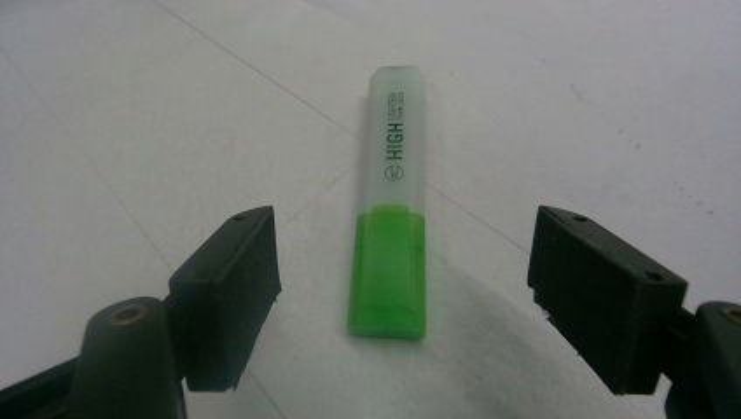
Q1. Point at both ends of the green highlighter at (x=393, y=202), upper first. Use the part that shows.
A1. (x=398, y=66) and (x=388, y=337)

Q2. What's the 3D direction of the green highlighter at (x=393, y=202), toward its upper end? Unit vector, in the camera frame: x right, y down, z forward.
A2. (0.06, -0.84, 0.54)

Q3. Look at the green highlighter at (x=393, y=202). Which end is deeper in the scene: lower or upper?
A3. upper

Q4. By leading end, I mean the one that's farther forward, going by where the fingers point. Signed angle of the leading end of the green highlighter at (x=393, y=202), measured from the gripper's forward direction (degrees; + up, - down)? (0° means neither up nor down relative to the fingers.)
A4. 39

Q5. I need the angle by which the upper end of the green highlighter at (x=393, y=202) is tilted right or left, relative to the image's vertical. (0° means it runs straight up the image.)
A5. 2° right

